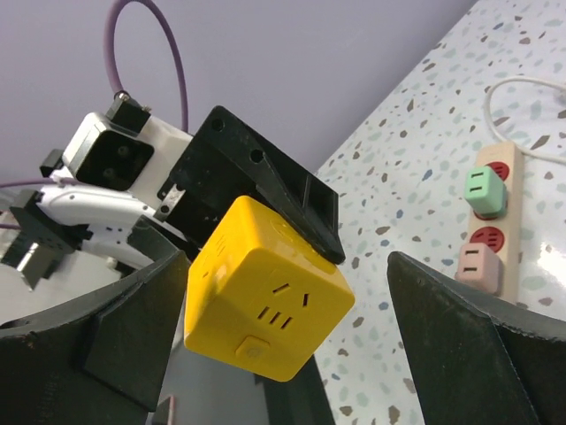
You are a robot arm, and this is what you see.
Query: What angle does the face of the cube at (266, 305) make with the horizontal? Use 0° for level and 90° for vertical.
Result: 81 deg.
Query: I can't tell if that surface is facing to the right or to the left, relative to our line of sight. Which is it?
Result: To the right.
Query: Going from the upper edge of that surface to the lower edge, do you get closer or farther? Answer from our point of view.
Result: Farther.
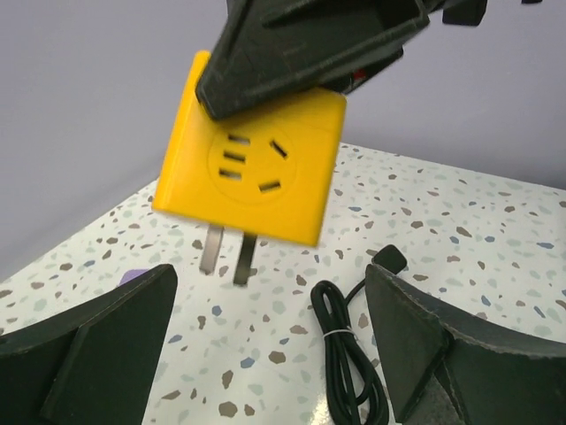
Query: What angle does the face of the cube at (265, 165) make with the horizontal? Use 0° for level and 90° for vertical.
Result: 53 deg.
